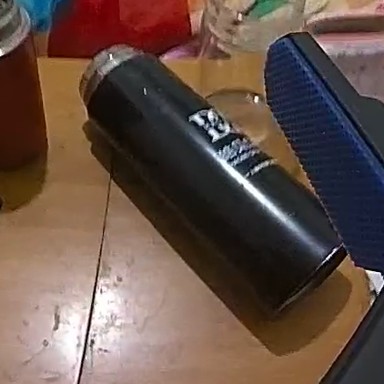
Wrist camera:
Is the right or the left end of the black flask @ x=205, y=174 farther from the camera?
Left
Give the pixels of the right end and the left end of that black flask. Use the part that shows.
x=319, y=283 and x=93, y=59
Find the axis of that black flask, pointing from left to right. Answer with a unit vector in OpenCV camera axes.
(0.62, 0.67, -0.41)
